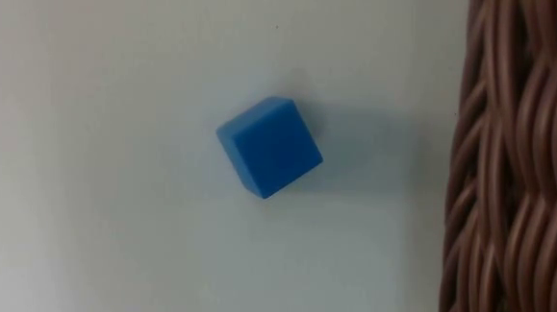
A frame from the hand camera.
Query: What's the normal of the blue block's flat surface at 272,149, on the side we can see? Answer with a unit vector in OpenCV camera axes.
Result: [0.30, 0.06, -0.95]
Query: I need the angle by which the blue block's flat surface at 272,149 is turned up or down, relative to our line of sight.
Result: 3° down.
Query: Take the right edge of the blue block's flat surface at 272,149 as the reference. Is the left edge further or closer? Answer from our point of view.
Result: Closer.
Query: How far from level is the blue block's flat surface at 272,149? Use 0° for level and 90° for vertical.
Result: 1°.
